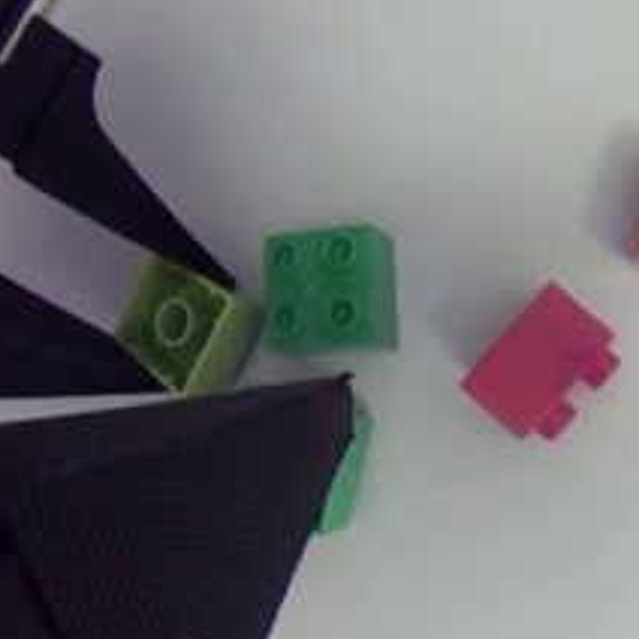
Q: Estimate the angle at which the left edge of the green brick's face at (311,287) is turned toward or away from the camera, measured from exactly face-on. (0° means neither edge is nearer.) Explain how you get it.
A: Normal (right, down, forward): x=-0.42, y=-0.12, z=-0.90
Result: 26° away
